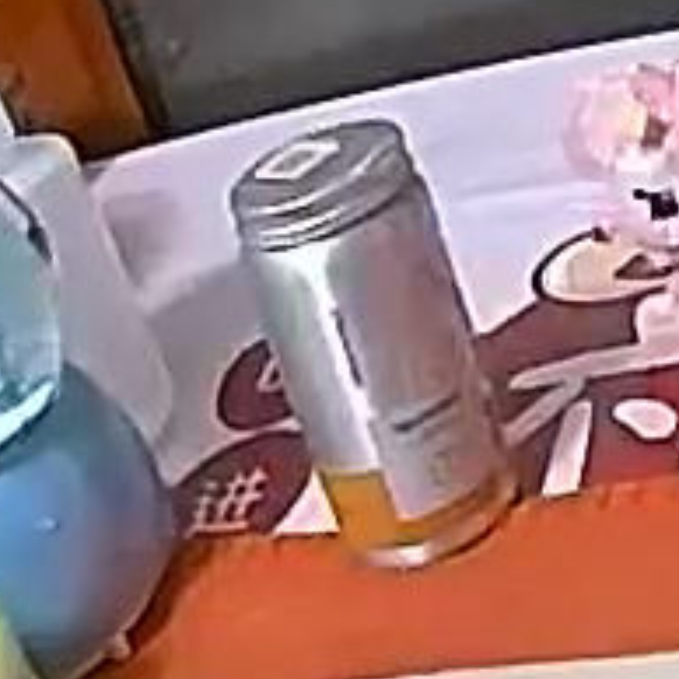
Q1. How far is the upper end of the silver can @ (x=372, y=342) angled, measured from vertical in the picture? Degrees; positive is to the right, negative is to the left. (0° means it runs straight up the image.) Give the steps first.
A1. Ends: upper (x=317, y=125); lower (x=435, y=558)
Result: -15

